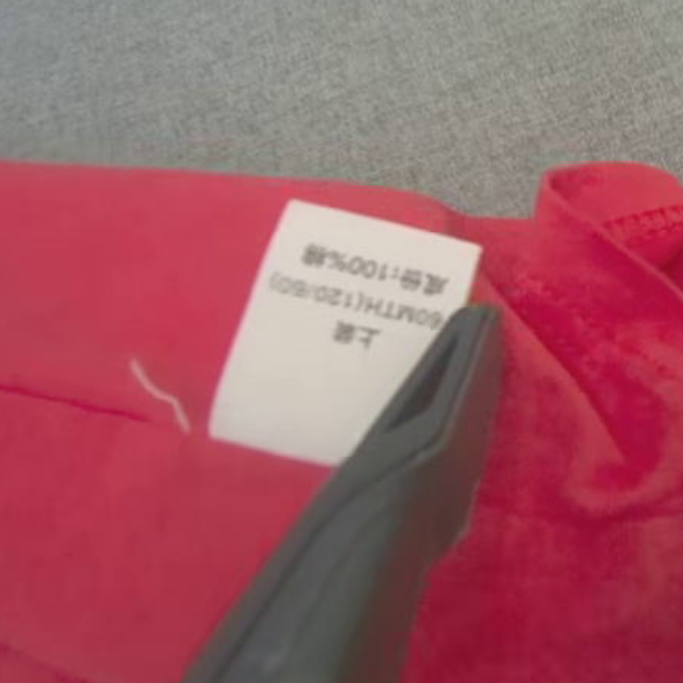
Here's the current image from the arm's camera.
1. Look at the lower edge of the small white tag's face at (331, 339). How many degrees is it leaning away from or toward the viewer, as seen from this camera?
toward by 5 degrees
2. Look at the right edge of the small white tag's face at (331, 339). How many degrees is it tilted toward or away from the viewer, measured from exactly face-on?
toward by 18 degrees
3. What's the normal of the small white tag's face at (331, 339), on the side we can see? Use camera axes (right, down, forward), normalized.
(-0.30, -0.07, -0.95)
